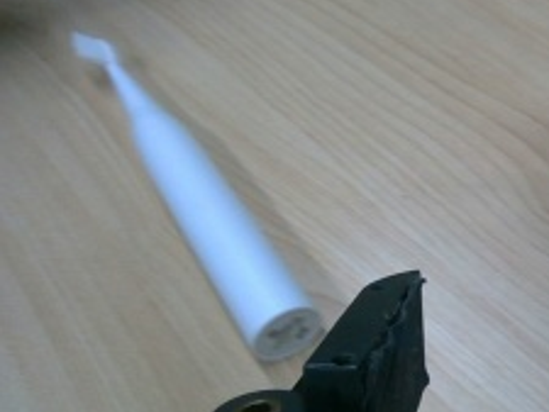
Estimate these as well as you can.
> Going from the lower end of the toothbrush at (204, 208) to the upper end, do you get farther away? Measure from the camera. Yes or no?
yes
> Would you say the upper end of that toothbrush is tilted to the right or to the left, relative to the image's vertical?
left
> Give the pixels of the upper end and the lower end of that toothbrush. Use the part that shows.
(89, 28) and (296, 352)
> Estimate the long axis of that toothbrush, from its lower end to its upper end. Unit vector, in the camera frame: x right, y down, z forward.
x=-0.37, y=-0.54, z=0.76
